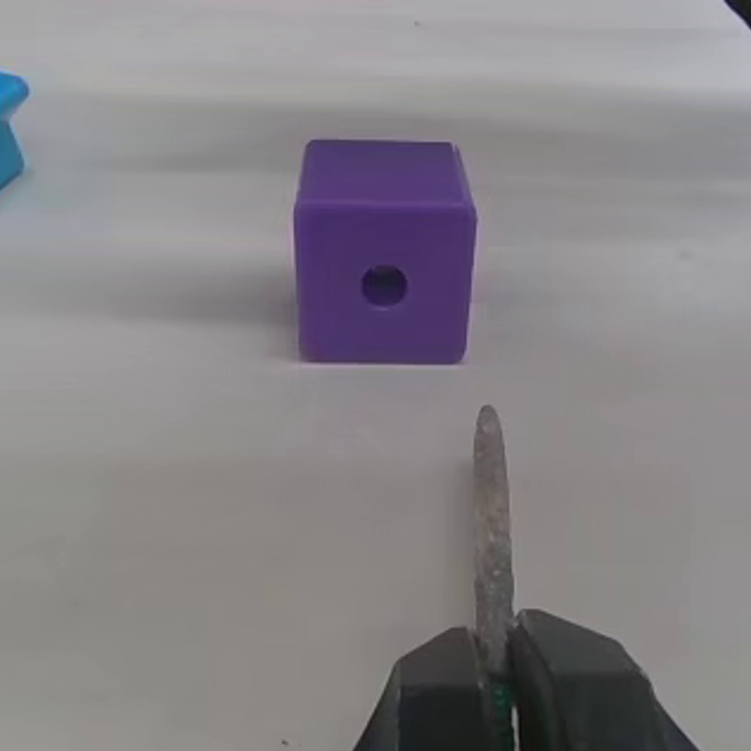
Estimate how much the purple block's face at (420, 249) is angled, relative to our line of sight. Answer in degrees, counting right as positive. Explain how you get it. Normal (right, down, forward): (0.01, 0.52, -0.86)
Result: 3
